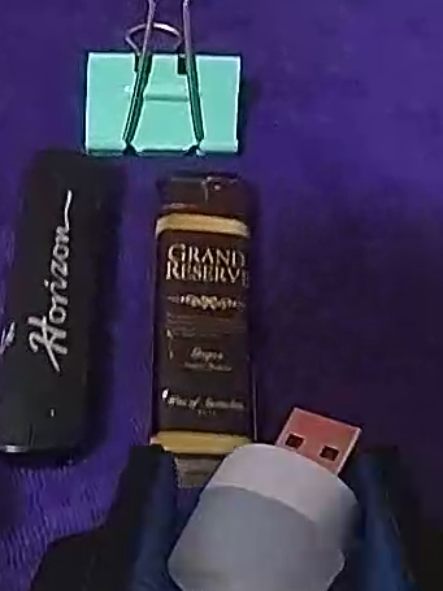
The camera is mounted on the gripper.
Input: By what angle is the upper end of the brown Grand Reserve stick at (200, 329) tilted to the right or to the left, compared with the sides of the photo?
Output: 0°
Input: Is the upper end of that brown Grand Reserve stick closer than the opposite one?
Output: nope
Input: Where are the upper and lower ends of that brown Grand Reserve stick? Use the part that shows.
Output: (201, 173) and (201, 485)
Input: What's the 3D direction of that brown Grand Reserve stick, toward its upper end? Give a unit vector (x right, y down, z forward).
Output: (-0.01, -0.86, 0.50)
